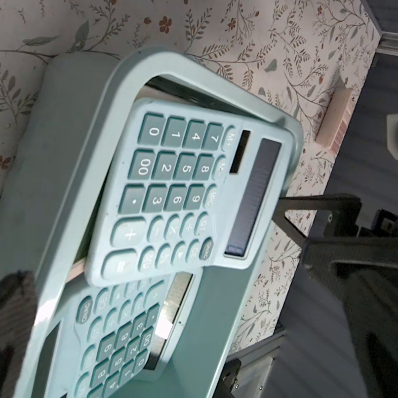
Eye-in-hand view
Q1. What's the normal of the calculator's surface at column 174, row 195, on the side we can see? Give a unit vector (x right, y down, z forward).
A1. [0.66, 0.45, -0.60]

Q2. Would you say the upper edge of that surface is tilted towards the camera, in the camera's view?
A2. Yep

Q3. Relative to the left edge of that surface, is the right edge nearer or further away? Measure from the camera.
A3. Further away

